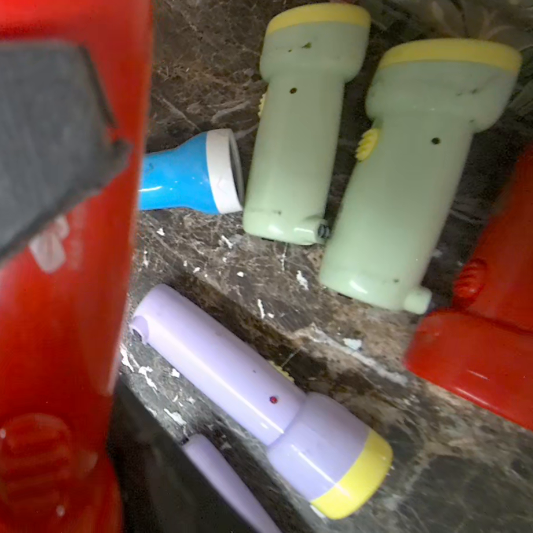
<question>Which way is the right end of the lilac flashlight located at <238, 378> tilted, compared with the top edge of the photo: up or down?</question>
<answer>down</answer>
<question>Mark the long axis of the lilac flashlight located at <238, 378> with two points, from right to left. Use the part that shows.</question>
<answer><375, 491> and <143, 299></answer>
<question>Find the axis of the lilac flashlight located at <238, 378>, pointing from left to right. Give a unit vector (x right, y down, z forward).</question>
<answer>[0.83, 0.56, -0.07]</answer>
